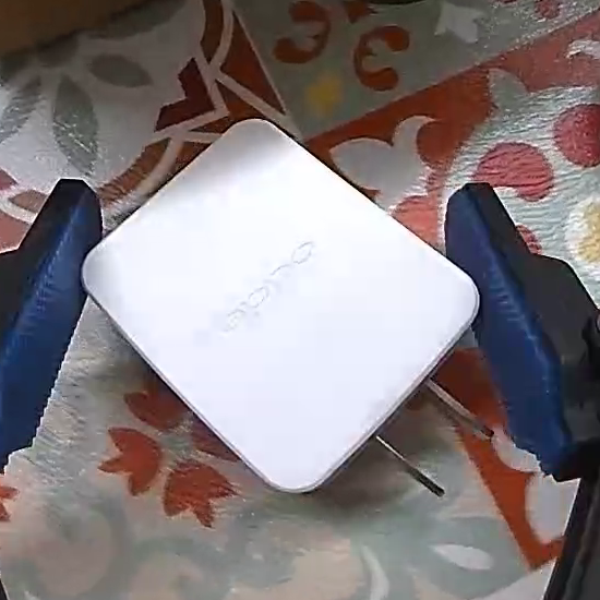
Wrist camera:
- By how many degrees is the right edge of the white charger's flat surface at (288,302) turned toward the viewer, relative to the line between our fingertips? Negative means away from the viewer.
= 7
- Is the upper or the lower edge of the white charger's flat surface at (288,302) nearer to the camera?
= The lower edge
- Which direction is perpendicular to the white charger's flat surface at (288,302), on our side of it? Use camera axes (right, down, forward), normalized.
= x=-0.06, y=-0.25, z=-0.97
